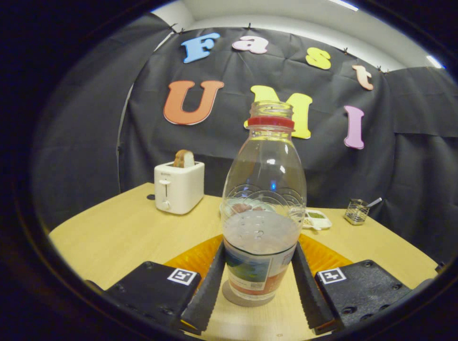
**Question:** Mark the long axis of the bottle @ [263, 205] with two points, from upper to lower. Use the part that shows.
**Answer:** [274, 101] and [248, 306]

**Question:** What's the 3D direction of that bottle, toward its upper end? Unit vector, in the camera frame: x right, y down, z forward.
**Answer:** [0.09, -1.00, 0.00]

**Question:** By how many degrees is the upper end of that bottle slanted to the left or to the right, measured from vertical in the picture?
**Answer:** to the right by 7°

